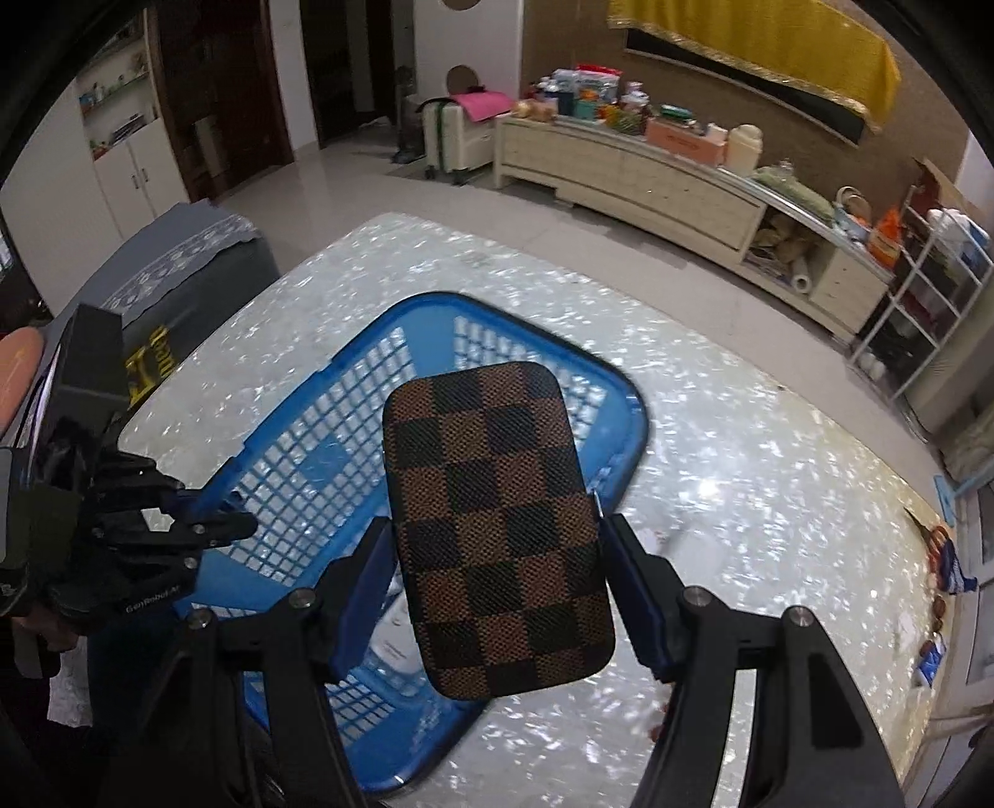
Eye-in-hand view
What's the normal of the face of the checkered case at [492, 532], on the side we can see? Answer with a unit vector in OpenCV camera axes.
[0.00, -0.34, -0.94]

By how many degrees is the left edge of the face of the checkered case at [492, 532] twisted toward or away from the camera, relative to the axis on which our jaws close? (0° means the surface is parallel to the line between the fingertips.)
0 degrees

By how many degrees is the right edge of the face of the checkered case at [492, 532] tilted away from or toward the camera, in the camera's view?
toward by 1 degree

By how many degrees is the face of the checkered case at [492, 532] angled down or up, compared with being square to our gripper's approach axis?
up by 32 degrees

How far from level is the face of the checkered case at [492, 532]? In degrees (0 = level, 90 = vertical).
16 degrees

